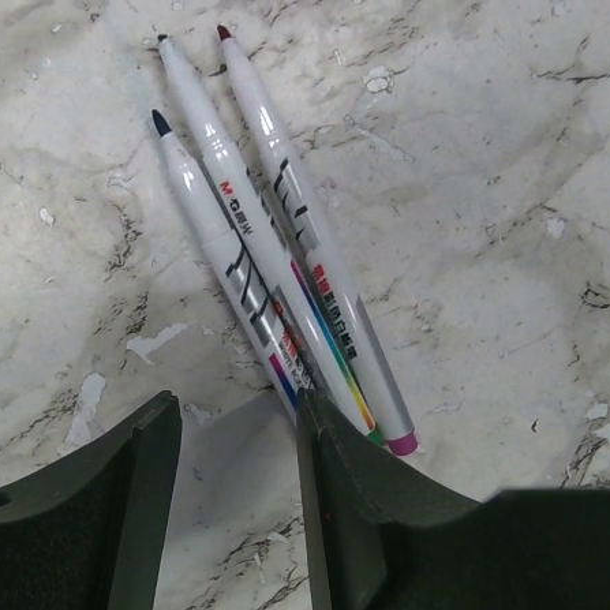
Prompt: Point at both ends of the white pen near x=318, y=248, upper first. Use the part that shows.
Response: x=220, y=25 and x=407, y=454

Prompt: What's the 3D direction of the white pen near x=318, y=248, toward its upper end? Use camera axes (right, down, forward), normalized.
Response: x=-0.40, y=-0.90, z=-0.16

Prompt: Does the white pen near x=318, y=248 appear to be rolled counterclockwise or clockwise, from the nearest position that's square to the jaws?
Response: Counterclockwise.

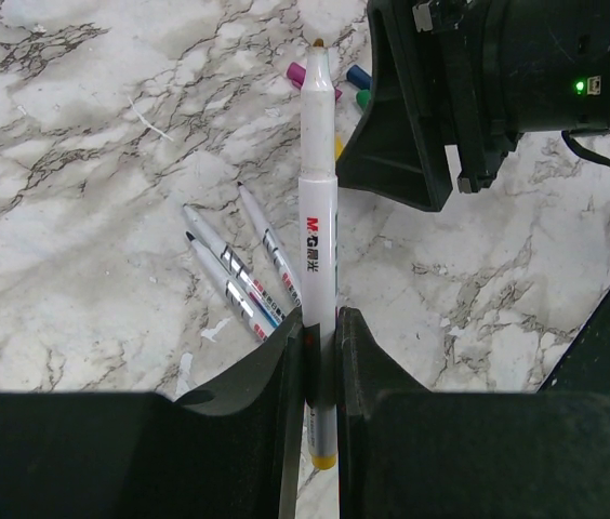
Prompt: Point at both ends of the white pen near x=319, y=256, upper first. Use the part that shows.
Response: x=317, y=40 and x=321, y=468

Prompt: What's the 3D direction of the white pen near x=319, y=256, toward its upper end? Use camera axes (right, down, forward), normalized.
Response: x=-0.02, y=-0.94, z=-0.33

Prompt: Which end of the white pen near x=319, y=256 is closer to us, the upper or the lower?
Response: The upper end.

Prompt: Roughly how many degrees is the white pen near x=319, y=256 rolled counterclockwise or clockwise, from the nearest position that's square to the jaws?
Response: 1° clockwise.

